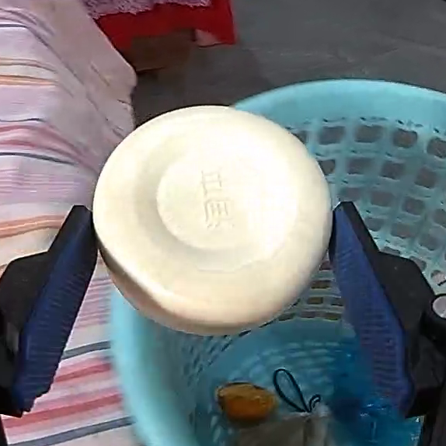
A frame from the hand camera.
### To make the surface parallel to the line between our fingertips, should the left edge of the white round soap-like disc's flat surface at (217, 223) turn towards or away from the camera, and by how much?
Turn it away from the camera by 1°.

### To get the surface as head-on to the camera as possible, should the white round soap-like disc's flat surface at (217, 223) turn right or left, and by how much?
Turn it left by 2°.

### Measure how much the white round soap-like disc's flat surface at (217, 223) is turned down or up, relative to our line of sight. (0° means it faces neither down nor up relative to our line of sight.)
Up by 20°.

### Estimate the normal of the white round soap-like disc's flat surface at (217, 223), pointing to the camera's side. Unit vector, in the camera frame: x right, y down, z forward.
x=0.05, y=-0.35, z=-0.94

